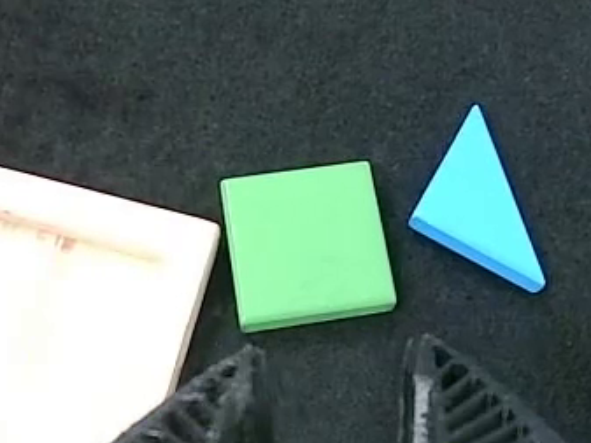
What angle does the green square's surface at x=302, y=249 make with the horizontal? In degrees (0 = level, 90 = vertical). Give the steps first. Normal (right, down, forward): (0.01, -0.36, -0.93)
Up: (0.01, -0.37, -0.93)
Result: 1 degree
